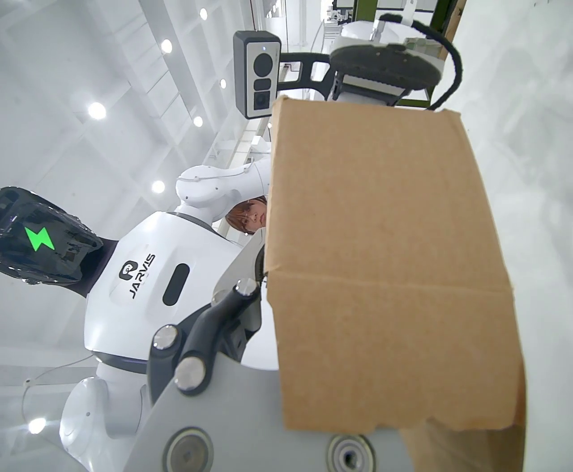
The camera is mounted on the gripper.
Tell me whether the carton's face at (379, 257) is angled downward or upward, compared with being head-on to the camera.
Up.

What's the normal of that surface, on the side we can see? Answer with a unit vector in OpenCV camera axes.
(0.03, -0.38, -0.93)

